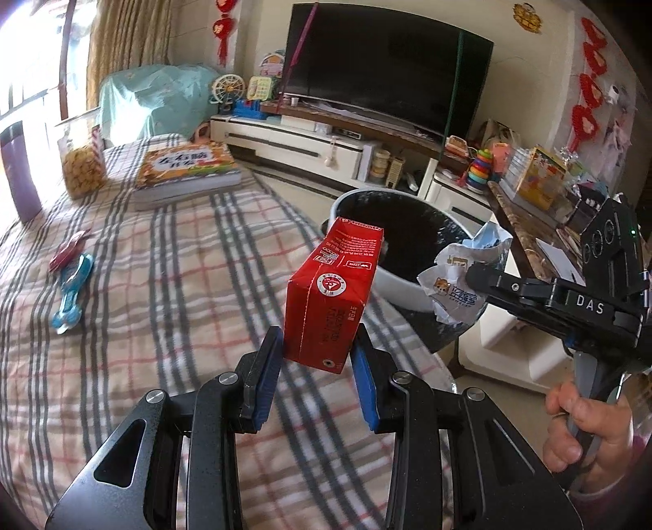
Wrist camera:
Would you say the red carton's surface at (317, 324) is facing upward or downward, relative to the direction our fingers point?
down
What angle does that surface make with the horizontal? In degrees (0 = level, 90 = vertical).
76 degrees
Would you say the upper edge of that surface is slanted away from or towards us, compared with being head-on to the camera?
towards
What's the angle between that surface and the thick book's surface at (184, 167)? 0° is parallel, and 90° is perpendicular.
78 degrees
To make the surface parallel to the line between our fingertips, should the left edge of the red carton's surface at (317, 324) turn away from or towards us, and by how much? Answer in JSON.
{"turn": "towards", "degrees": 14}
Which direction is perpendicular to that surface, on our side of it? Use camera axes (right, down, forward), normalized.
x=-0.20, y=0.46, z=-0.87
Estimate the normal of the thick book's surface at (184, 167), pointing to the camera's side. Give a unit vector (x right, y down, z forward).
x=0.21, y=-0.71, z=-0.67
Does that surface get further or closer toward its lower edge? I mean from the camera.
closer
